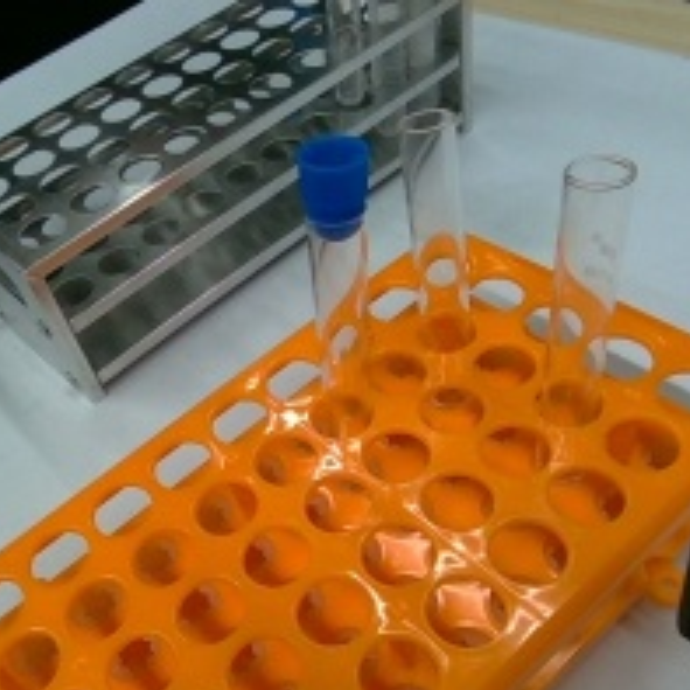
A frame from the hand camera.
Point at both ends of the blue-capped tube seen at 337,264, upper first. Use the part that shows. 333,135 and 342,386
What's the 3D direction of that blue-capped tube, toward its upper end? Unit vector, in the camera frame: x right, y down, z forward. (-0.02, -0.65, -0.76)
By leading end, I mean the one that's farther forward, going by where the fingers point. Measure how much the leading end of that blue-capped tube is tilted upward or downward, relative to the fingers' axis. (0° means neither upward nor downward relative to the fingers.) down by 53°
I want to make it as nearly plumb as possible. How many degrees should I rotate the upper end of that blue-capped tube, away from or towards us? turn it away from us by 5°
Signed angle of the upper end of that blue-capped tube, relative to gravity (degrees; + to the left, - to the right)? -5
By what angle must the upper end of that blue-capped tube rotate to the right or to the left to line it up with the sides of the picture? turn it right by 2°
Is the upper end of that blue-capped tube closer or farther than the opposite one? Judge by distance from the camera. closer
